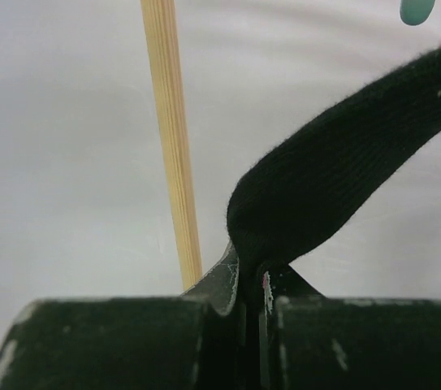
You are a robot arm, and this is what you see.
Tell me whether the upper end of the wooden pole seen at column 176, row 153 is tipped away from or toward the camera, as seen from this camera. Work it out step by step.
Ends: upper column 156, row 0; lower column 193, row 288
Axis, lower to upper (right, down, forward): [-0.05, -0.87, -0.49]
Result: toward the camera

